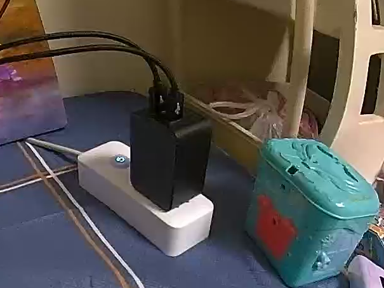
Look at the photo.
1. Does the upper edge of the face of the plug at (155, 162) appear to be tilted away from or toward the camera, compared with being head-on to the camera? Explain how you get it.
Normal (right, down, forward): [-0.59, 0.33, -0.73]
Result: Toward the camera
